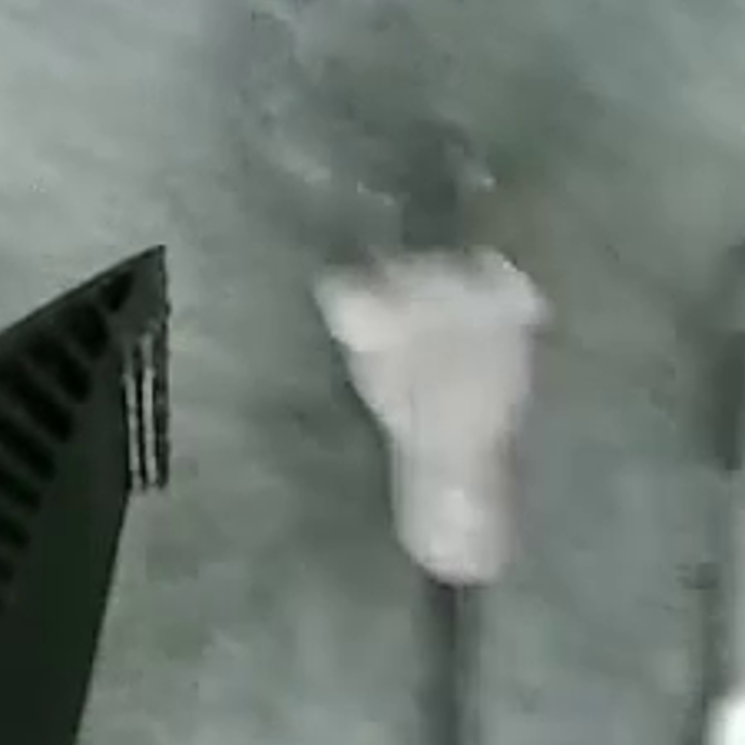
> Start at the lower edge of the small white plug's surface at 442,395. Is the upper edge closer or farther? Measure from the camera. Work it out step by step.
Normal (right, down, forward): (-0.01, 0.50, -0.86)
Result: Closer
